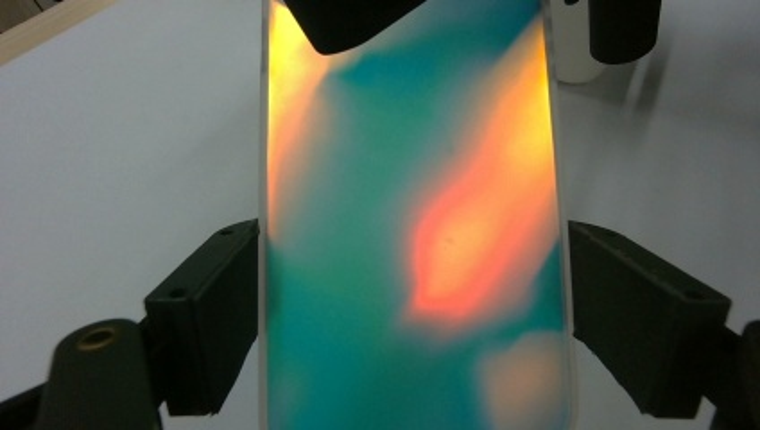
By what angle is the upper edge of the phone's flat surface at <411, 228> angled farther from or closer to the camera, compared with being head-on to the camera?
farther by 4°

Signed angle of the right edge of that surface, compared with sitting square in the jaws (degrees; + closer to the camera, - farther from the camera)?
-1

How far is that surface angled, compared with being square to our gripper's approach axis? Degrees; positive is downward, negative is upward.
-23

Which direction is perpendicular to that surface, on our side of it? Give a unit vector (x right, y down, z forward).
x=0.01, y=-0.10, z=-0.99

